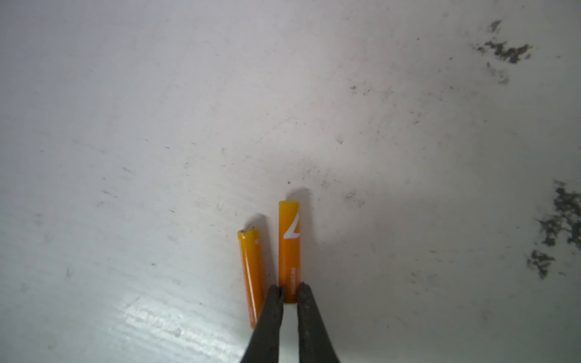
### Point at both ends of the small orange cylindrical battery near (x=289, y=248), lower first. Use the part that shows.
(x=290, y=303) and (x=289, y=201)

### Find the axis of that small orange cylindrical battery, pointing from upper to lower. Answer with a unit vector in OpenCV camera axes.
(0.00, 1.00, -0.05)

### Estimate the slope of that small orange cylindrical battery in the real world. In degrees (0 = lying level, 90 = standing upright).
2 degrees

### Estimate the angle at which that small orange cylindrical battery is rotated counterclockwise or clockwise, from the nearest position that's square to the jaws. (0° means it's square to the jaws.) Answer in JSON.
{"direction": "none", "degrees": 0}

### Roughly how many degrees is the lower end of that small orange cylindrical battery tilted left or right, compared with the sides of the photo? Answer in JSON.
{"direction": "none", "degrees": 0}

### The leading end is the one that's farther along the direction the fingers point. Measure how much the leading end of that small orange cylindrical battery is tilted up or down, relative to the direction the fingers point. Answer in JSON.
{"direction": "up", "degrees": 60}

